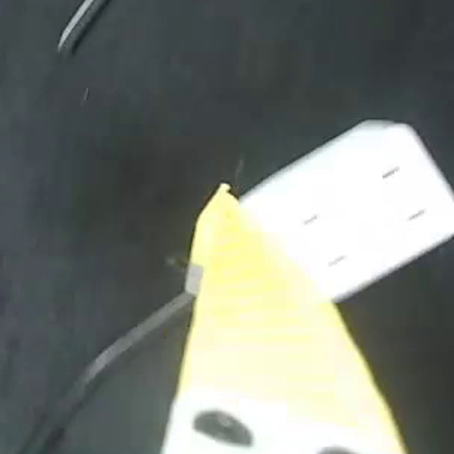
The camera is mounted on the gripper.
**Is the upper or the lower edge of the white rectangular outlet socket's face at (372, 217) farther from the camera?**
The lower edge.

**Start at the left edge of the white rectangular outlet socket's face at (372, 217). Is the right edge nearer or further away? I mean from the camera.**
Further away.

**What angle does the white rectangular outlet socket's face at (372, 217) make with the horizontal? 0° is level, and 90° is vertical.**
4 degrees.

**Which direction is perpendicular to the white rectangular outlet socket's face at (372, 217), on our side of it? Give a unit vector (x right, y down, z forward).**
[0.23, 0.15, -0.96]

